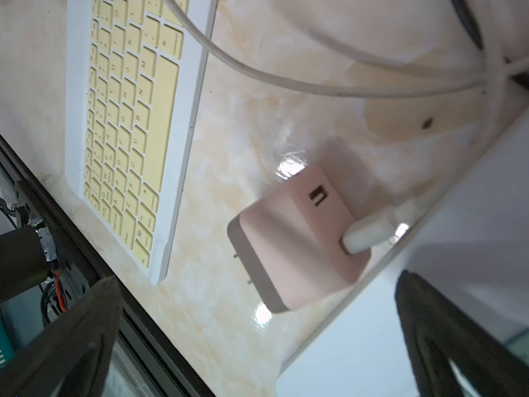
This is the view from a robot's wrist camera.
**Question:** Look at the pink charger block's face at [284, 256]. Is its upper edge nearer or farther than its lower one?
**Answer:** nearer

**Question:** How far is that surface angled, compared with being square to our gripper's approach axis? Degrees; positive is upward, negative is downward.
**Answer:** 17

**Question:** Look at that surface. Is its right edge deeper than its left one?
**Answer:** nope

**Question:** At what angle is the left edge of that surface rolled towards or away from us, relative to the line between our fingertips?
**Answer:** 34 degrees away

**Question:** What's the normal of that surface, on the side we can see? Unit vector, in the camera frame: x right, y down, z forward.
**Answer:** x=-0.54, y=0.30, z=-0.79

